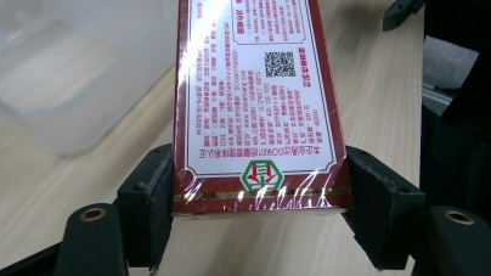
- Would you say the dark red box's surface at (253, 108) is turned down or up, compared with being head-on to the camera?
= Up.
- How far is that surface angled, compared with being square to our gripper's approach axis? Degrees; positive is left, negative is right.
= -1
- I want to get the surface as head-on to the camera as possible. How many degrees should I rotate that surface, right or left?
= Turn it 5° left.
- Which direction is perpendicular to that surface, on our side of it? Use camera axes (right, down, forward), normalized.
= x=0.06, y=-0.34, z=-0.94
